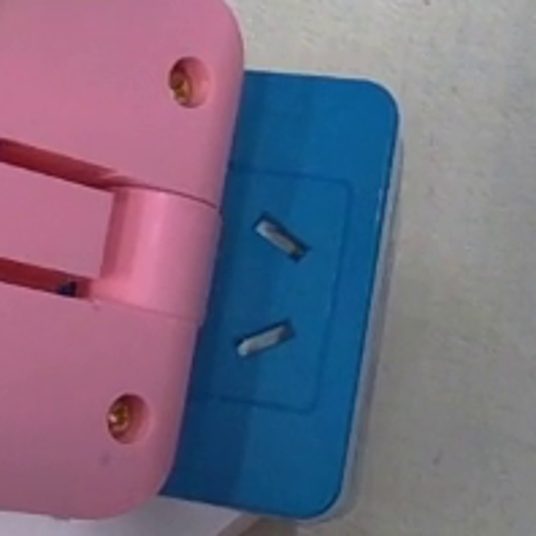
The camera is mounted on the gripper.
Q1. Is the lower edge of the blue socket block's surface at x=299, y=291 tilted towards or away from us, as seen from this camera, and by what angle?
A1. 8° towards

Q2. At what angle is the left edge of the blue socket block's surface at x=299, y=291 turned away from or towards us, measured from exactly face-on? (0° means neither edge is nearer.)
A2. 0°

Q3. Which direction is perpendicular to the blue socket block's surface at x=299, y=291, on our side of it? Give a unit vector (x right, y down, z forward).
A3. [-0.02, -0.15, -0.99]

